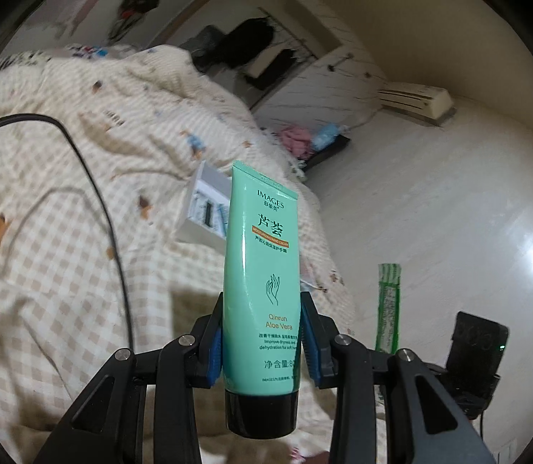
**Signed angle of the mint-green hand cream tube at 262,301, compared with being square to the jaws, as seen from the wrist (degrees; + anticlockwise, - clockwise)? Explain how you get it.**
Ends: upper 264,160; lower 261,438
Axis, lower to upper (right, down, forward): [0.00, -0.88, 0.48]
Fingers: [-0.02, -0.21, 0.98]
Result: -1

